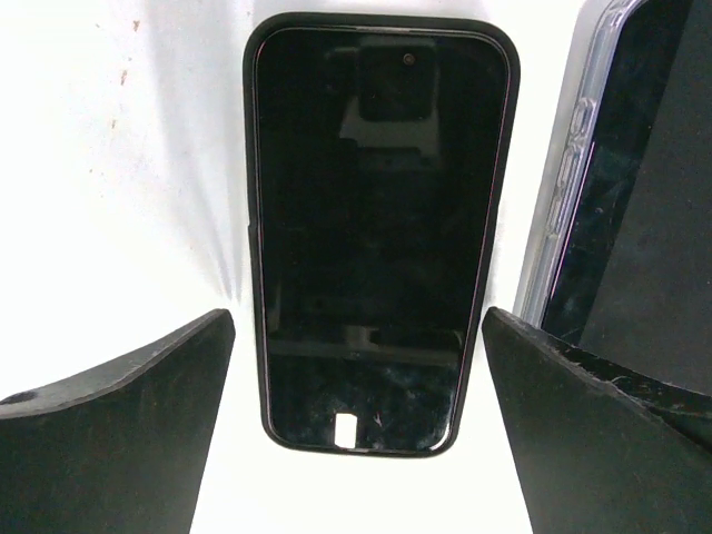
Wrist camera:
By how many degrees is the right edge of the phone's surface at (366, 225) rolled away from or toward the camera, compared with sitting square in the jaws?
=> 3° toward
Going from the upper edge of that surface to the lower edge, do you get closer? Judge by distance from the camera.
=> No
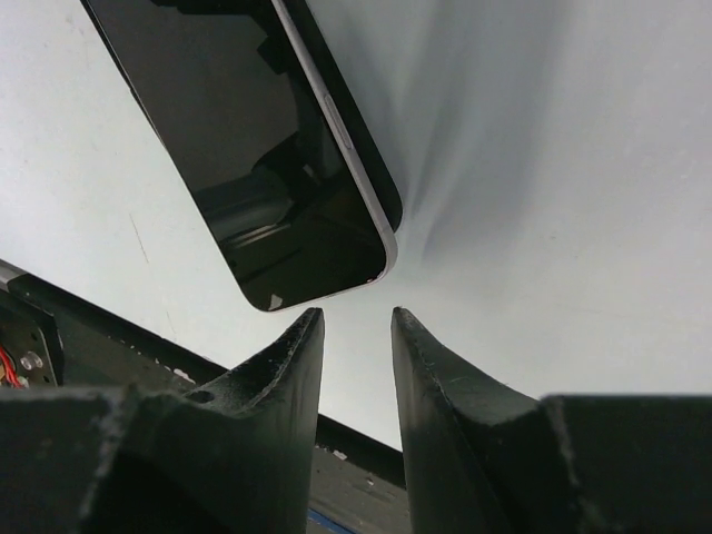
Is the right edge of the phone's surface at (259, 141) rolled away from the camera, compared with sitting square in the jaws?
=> No
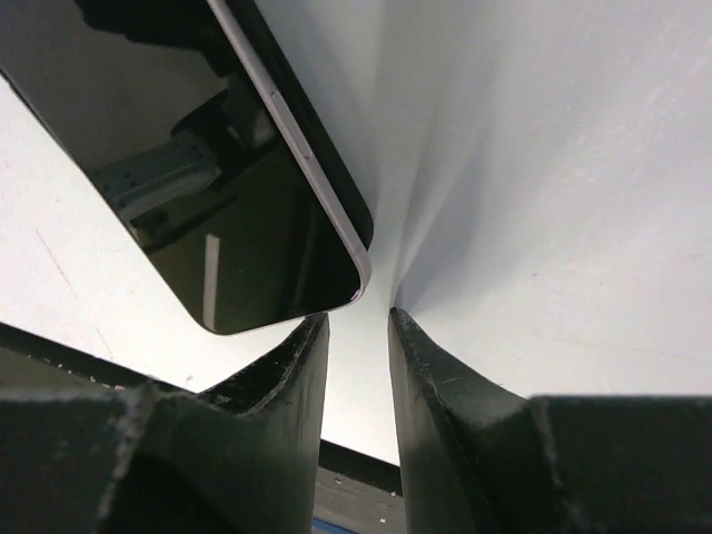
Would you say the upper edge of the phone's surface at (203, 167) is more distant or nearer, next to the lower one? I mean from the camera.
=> Nearer
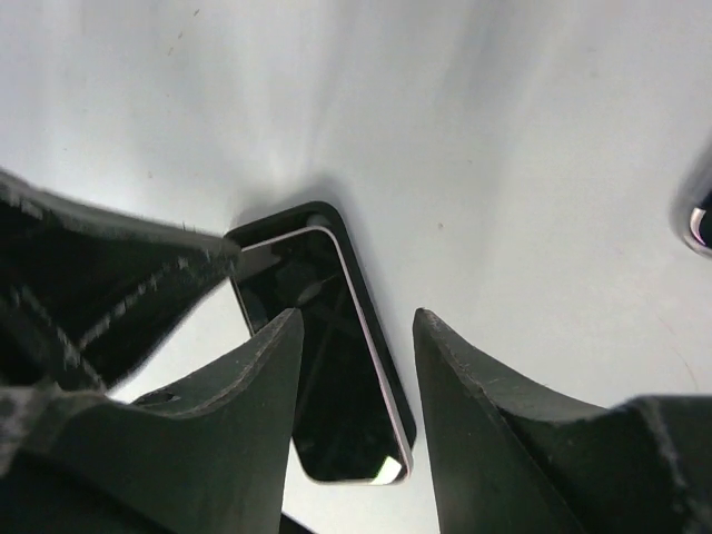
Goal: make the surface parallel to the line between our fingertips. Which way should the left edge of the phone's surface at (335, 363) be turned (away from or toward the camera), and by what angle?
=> Turn it 20° toward the camera
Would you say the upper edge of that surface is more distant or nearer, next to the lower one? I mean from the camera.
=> Nearer
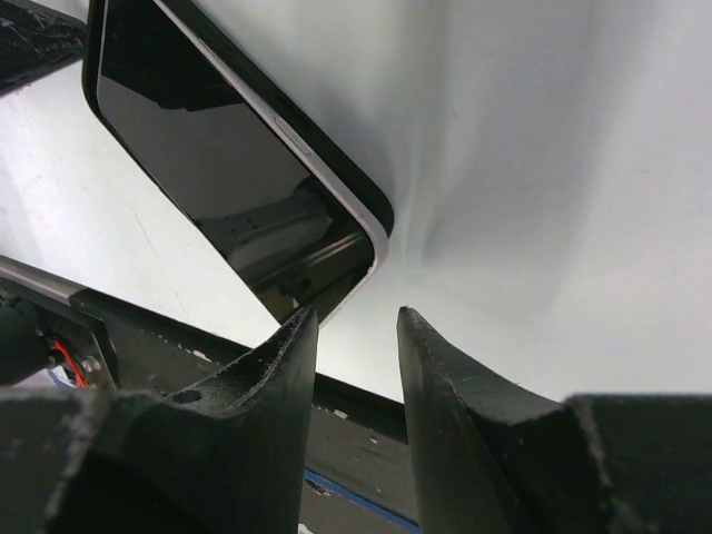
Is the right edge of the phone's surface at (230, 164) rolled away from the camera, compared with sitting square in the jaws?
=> No
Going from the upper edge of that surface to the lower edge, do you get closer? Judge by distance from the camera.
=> No
